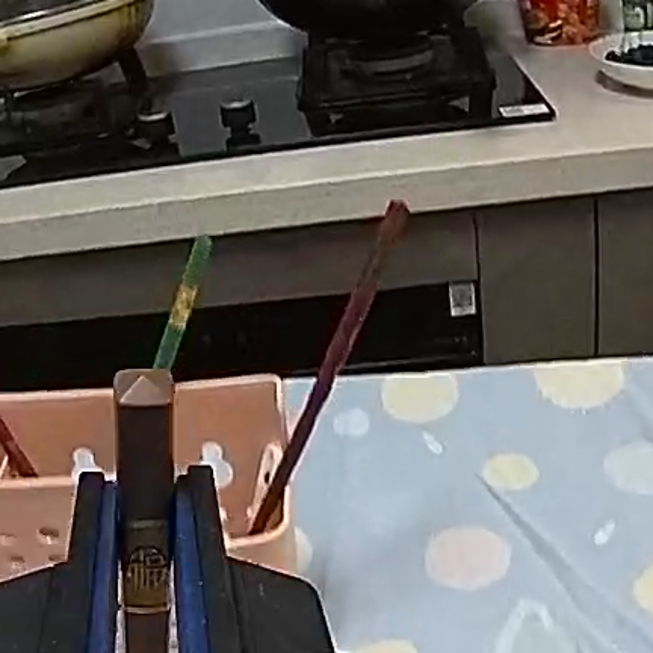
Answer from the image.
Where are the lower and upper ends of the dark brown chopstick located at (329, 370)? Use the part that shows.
(253, 537) and (401, 201)
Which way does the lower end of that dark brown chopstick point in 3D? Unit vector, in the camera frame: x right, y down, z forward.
x=-0.39, y=0.92, z=0.08
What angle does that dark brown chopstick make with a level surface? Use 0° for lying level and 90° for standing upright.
53 degrees
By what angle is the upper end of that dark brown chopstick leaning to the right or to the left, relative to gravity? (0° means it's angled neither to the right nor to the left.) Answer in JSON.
{"direction": "right", "degrees": 32}
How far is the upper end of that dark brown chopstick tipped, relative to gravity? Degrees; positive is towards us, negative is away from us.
-23
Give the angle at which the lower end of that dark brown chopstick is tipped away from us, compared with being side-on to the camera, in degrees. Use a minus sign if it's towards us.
7
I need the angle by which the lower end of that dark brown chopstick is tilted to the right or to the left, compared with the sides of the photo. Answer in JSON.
{"direction": "left", "degrees": 24}
